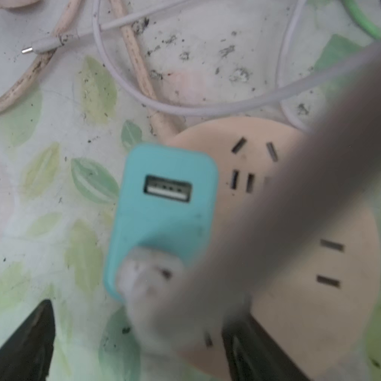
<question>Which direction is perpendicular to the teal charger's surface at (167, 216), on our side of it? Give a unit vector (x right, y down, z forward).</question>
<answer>x=0.09, y=-0.09, z=-0.99</answer>
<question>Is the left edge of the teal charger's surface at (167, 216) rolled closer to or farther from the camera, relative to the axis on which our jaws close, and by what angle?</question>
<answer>Farther by 7°.</answer>
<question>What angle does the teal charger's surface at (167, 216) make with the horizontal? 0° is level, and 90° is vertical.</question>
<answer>4°.</answer>
